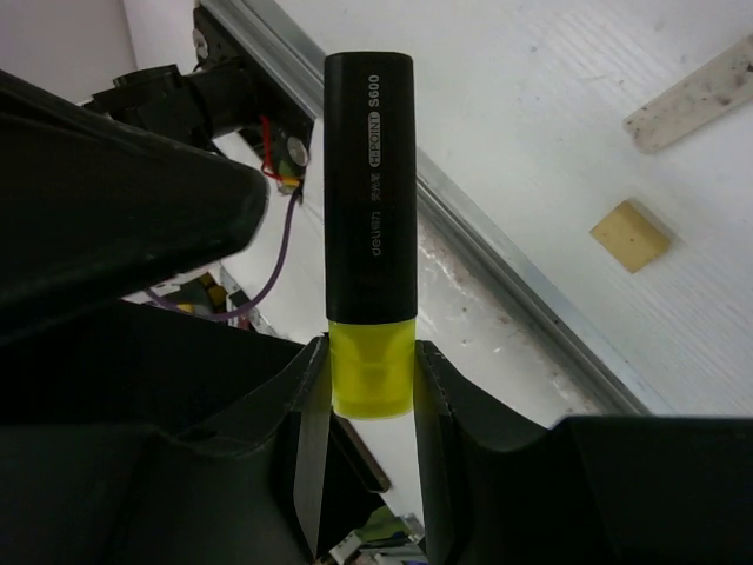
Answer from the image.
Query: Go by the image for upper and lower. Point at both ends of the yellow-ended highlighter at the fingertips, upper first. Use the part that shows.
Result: [367, 53] and [372, 417]
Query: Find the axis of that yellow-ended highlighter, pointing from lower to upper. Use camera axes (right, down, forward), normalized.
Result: x=-0.01, y=-0.98, z=-0.21
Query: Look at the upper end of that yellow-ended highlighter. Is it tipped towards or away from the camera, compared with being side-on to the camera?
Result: towards
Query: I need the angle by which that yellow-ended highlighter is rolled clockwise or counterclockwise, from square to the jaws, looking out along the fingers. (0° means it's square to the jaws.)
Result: 0°
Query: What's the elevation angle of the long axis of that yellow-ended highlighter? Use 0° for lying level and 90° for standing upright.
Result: 20°
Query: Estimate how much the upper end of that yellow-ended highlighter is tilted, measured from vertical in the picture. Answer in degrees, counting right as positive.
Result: -1
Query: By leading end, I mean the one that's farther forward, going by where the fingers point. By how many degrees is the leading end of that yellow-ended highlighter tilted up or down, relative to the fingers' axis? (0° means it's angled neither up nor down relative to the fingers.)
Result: 53° up
